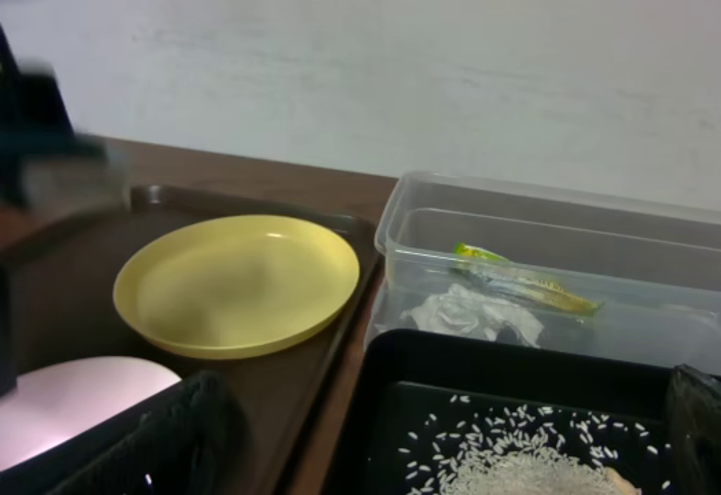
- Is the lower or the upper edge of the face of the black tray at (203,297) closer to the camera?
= The lower edge.
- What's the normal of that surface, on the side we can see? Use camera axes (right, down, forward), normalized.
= [0.00, -0.83, -0.55]
